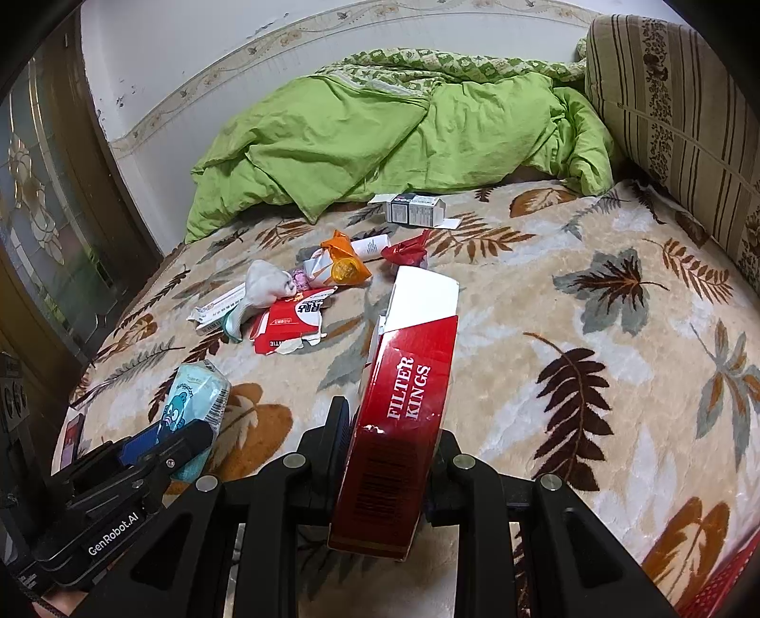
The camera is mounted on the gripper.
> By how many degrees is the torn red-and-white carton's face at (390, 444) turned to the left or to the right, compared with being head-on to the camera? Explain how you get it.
Normal (right, down, forward): x=0.07, y=-0.36, z=-0.93
Result: 6° to the right
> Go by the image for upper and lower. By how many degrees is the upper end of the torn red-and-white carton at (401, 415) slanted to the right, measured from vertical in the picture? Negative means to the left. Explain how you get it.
Ends: upper (430, 269); lower (363, 556)
Result: 13
